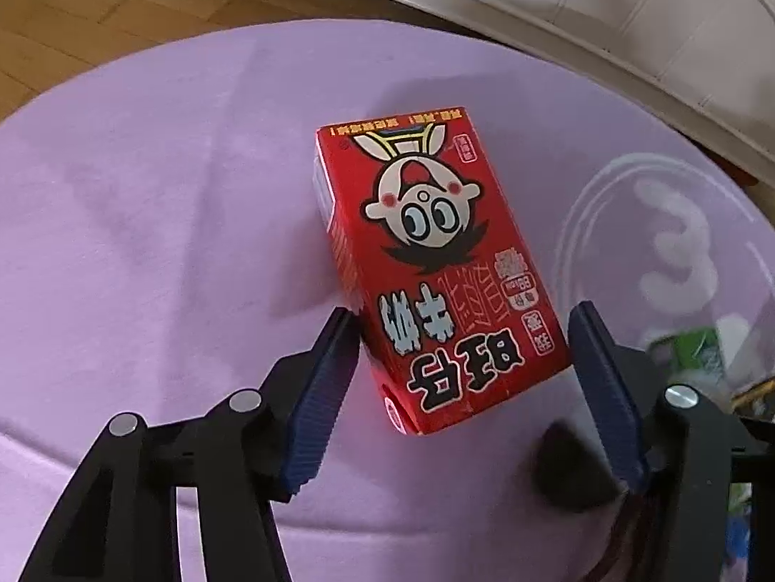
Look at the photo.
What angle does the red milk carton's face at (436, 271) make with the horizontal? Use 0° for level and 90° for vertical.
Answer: 2°
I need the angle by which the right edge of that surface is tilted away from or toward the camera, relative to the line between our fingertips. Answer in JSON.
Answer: {"direction": "away", "degrees": 18}
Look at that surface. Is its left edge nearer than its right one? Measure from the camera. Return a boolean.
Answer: True
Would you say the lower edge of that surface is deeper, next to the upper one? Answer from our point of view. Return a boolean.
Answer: False
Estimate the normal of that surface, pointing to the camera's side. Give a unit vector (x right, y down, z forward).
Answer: [0.16, -0.23, -0.96]
